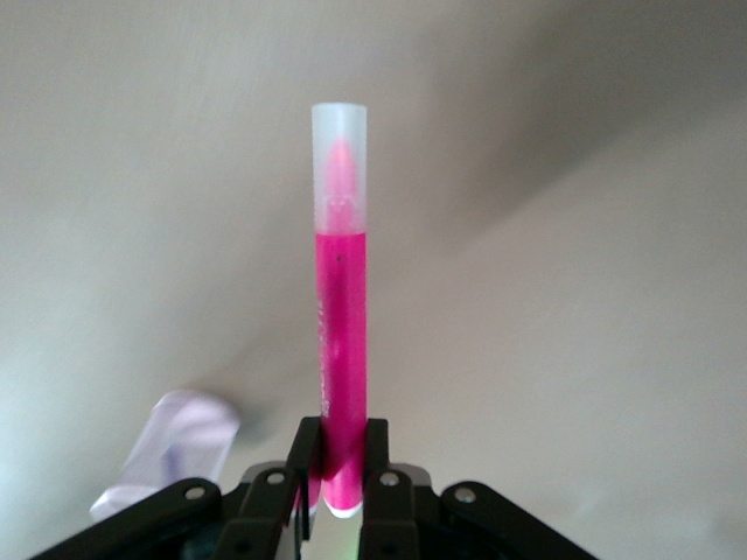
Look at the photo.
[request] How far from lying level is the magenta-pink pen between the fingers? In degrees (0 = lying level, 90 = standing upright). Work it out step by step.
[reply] Ends: lower (347, 517); upper (338, 103)
Axis, upper to lower (right, down, forward): [0.00, 0.97, 0.25]
Up: [-0.10, 0.64, -0.76]
Result: 26°.
